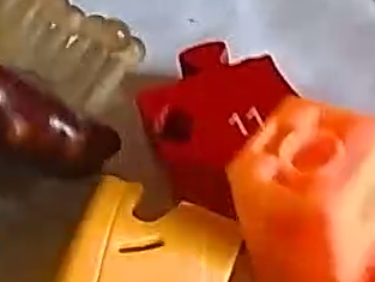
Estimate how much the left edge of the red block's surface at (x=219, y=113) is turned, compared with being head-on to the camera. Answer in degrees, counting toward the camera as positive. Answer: -9
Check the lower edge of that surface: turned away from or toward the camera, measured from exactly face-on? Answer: toward
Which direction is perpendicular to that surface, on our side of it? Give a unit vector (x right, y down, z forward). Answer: [-0.14, -0.65, -0.75]
